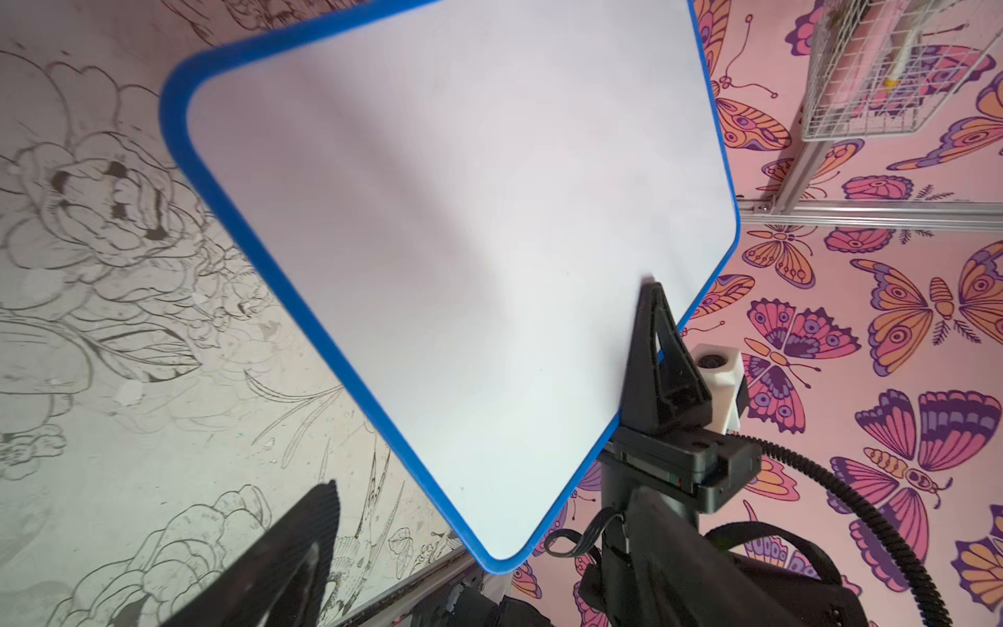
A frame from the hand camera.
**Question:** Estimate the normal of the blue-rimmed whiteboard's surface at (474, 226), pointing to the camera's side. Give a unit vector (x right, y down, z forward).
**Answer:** x=0.61, y=0.07, z=-0.79

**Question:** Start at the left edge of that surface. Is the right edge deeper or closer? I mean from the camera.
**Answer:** Deeper

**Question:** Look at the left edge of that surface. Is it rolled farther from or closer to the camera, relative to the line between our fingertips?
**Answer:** Closer

